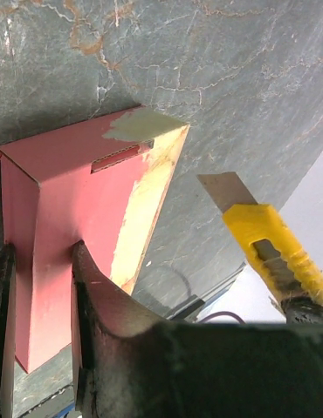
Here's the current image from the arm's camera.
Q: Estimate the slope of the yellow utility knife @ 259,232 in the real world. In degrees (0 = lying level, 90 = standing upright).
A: 63°.
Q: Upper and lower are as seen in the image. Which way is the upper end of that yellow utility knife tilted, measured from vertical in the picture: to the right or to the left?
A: To the left.
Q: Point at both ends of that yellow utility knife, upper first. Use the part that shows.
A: 211,167 and 314,308
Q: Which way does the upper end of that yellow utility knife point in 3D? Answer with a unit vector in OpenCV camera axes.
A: x=-0.53, y=-0.84, z=0.10
